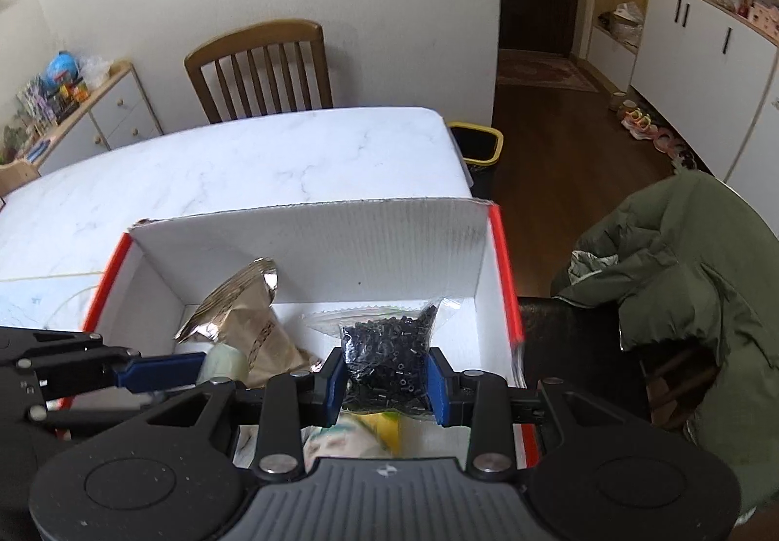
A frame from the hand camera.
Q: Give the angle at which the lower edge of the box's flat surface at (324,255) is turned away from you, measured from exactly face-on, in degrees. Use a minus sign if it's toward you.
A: 49
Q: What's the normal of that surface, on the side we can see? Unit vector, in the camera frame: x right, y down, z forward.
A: x=-0.01, y=0.77, z=-0.64
